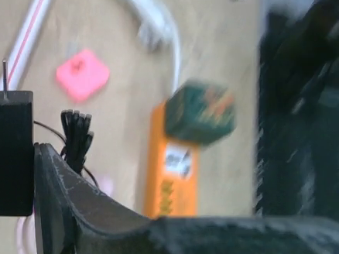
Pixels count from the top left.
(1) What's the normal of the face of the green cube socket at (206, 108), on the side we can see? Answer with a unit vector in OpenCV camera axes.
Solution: (0.39, -0.40, -0.83)
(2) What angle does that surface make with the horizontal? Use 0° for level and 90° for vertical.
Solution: 8 degrees
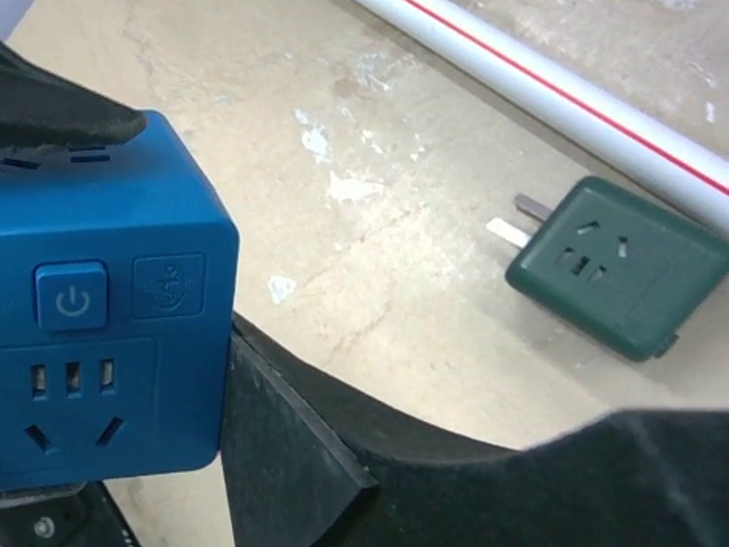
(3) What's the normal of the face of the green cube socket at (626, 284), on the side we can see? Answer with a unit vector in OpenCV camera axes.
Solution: (-0.25, -0.11, -0.96)
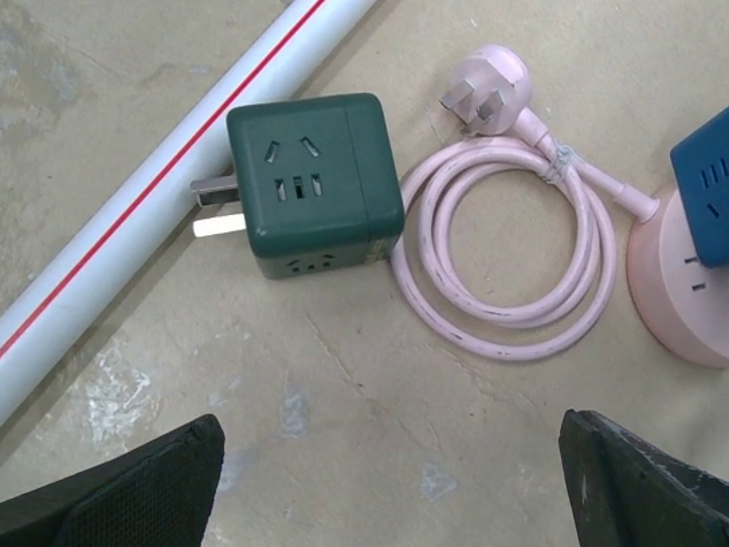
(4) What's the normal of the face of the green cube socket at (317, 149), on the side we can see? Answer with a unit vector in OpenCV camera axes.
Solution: (0.10, -0.22, -0.97)
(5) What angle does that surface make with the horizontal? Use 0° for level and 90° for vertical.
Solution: 2 degrees
